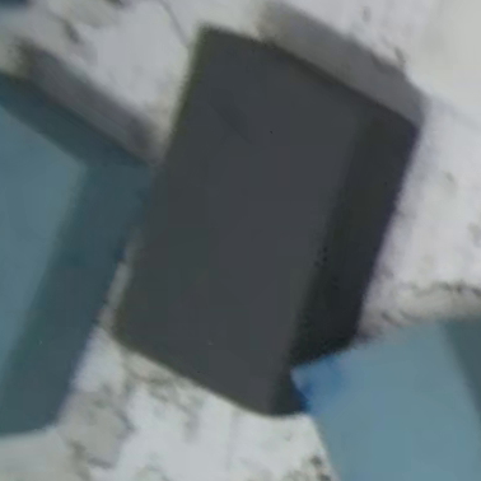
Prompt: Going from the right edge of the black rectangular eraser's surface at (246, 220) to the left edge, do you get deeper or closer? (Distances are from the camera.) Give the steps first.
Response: Normal (right, down, forward): [-0.72, 0.01, -0.69]
Result: Deeper

